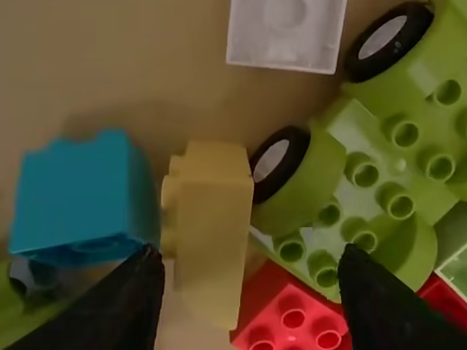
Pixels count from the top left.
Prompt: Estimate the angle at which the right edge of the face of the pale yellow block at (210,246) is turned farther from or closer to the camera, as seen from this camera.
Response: 0°

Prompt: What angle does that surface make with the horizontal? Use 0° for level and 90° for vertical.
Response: 2°

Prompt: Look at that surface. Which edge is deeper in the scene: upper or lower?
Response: the lower edge

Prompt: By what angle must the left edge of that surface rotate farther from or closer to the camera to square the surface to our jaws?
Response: turn it farther from the camera by 5°

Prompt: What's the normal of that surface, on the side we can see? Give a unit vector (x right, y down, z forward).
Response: (0.05, 0.36, -0.93)

